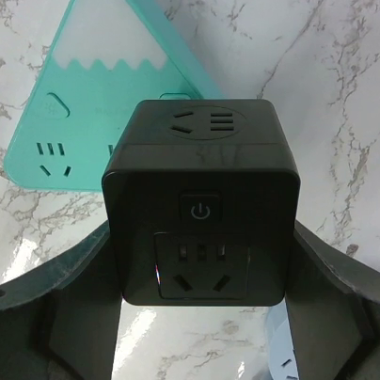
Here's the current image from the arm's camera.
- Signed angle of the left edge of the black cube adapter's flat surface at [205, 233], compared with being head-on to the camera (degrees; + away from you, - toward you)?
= 1
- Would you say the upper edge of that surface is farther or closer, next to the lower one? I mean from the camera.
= closer
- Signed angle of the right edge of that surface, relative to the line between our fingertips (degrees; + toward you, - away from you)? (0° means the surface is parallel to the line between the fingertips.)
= 1
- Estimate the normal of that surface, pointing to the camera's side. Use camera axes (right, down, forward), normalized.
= (-0.05, 0.55, -0.84)
